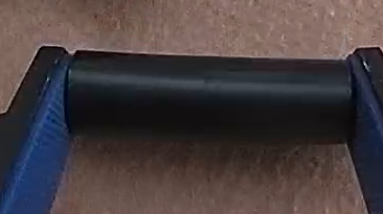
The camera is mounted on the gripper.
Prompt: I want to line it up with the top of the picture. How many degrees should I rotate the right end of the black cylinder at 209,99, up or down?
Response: turn it up by 3°

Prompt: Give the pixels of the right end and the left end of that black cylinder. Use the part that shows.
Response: 353,102 and 65,89

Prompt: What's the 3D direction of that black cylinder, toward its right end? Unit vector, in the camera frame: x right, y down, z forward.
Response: x=1.00, y=0.05, z=-0.01

